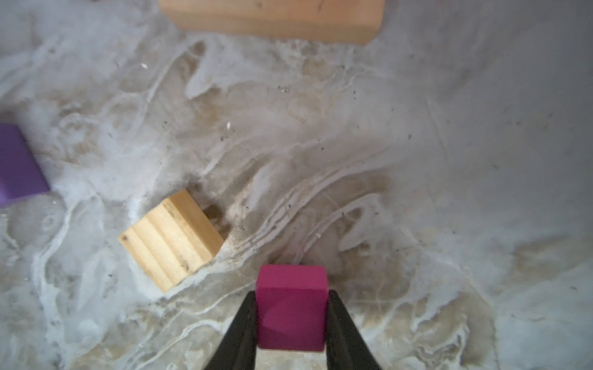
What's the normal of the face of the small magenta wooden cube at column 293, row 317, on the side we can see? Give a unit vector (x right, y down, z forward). x=-0.01, y=0.14, z=-0.99
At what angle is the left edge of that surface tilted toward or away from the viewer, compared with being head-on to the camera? away from the viewer by 2 deg
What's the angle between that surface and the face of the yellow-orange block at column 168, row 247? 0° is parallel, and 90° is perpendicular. 5 deg
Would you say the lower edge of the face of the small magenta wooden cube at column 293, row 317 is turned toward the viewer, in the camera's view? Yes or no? no
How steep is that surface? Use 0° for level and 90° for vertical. 4 deg
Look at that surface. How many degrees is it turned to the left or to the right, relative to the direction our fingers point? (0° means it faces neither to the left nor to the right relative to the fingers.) to the left by 2 deg
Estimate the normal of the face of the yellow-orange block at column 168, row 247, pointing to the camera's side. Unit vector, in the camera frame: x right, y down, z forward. x=-0.02, y=0.22, z=-0.97
